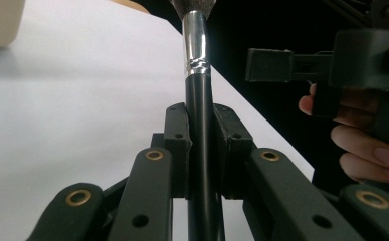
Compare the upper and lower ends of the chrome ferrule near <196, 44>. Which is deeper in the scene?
upper
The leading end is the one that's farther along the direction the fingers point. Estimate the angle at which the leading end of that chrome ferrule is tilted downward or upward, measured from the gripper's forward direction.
up by 45 deg
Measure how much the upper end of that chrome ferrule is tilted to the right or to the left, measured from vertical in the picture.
left by 3 deg
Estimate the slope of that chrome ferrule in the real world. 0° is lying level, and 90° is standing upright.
21 deg
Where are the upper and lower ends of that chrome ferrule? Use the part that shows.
<194, 10> and <198, 76>
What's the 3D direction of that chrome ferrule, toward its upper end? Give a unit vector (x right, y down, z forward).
[-0.04, -0.90, 0.44]
